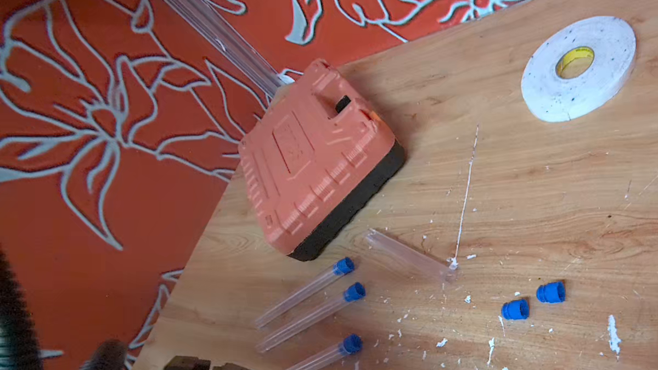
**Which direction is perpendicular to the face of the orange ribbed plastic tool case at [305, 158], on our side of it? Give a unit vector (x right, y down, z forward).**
[-0.69, -0.57, -0.45]

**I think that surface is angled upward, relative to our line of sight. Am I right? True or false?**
True.

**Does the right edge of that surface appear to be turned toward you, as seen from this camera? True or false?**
True.

